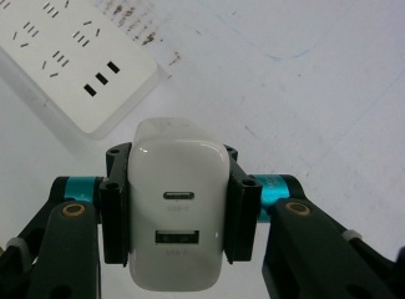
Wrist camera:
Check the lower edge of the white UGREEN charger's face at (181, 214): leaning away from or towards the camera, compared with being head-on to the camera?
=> away from the camera
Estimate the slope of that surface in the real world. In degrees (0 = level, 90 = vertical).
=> 21 degrees
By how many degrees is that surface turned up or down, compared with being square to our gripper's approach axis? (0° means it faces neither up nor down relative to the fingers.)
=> 4 degrees up
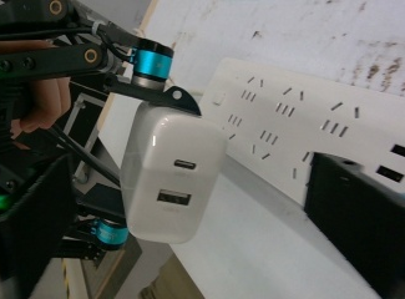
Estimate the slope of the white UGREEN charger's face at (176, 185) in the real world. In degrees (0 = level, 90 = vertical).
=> 69 degrees
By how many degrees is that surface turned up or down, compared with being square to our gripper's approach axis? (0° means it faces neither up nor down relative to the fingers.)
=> 4 degrees down
